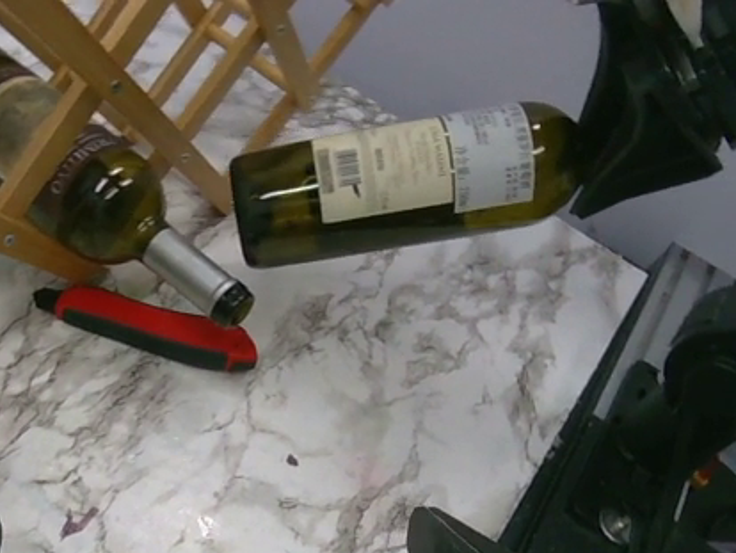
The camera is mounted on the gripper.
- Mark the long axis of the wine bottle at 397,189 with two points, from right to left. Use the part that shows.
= 578,158 and 236,217
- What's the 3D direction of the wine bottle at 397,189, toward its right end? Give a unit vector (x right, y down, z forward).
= [0.98, -0.14, 0.10]
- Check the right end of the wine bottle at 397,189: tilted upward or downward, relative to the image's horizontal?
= Up
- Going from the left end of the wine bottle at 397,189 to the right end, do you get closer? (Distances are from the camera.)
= No
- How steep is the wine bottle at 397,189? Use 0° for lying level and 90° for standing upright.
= 23°
